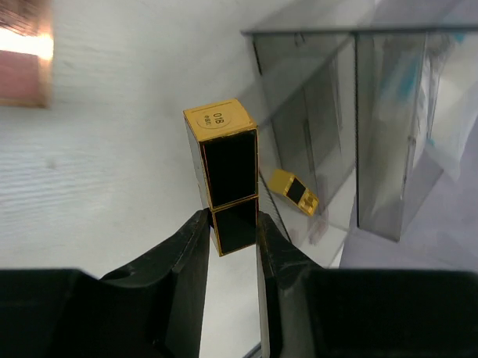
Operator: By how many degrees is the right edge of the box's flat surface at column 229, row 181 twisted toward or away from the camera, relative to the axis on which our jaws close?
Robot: 24° away
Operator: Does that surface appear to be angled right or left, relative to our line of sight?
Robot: right
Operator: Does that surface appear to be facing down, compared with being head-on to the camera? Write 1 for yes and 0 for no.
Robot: 1
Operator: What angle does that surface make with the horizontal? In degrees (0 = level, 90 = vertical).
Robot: 29°
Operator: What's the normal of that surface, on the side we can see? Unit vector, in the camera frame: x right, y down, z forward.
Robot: x=0.39, y=0.61, z=-0.69
